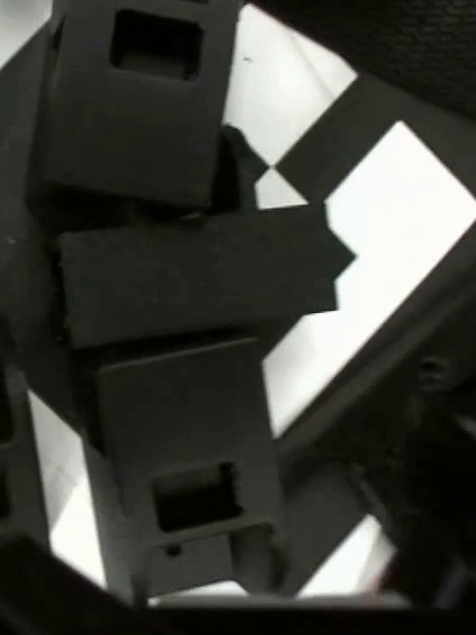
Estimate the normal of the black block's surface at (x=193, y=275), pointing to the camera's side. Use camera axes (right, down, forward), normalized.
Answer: [0.37, 0.02, -0.93]
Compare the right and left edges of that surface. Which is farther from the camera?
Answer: Right.
